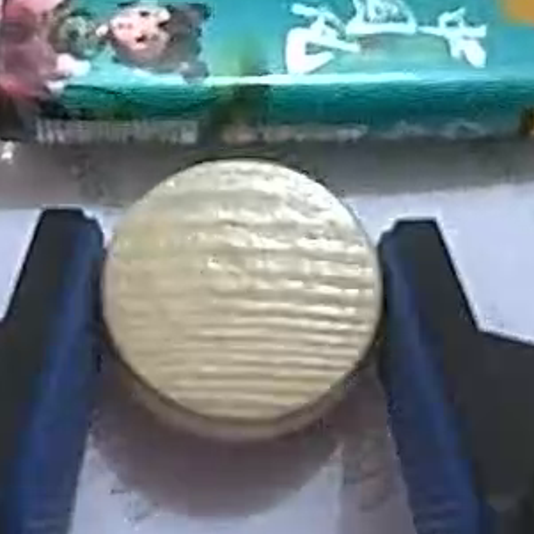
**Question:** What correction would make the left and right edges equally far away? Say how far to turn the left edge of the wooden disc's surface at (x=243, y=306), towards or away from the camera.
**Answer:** Turn it 1° towards the camera

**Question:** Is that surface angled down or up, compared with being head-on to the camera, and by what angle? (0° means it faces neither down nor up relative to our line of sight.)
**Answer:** 12° up

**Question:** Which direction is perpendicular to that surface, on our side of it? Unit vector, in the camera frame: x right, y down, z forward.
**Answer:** [0.01, -0.25, -0.97]

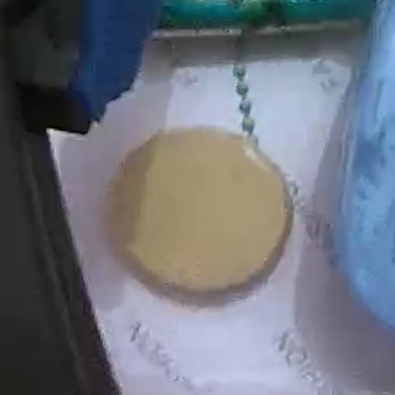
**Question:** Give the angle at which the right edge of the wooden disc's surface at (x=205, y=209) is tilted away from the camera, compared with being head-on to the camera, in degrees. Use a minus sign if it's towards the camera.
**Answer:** -12

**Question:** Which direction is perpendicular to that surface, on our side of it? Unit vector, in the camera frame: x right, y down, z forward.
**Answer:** [-0.21, 0.13, -0.97]

